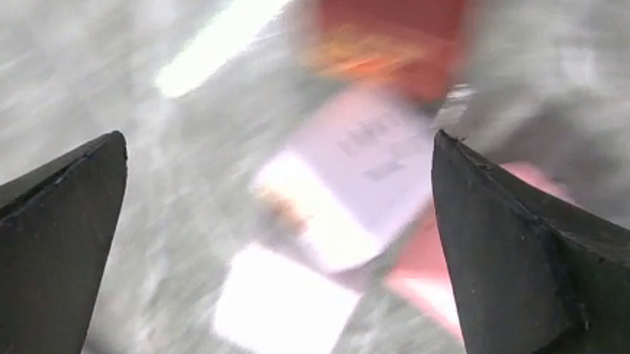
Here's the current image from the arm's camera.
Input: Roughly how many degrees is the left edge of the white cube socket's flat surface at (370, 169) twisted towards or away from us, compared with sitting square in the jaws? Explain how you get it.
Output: Normal (right, down, forward): x=0.16, y=-0.09, z=-0.98
Line between the fingertips: x=1.00, y=0.00, z=0.02
Result: 8° towards us
